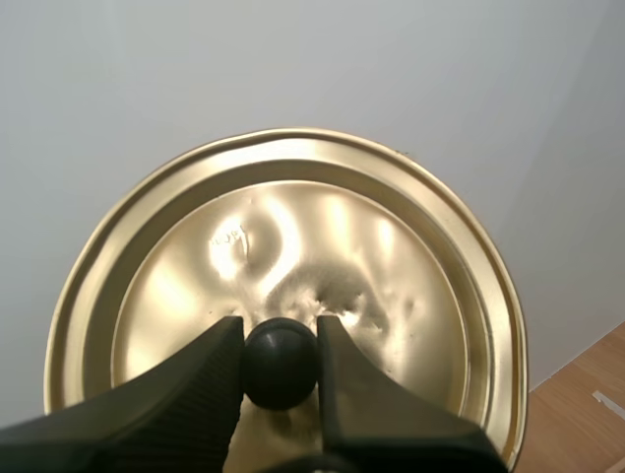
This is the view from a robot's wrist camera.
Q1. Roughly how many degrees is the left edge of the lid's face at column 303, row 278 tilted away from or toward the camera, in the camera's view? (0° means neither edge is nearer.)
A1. 5 degrees away

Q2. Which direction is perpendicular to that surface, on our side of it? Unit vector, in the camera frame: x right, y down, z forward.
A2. [-0.06, -0.12, -0.99]

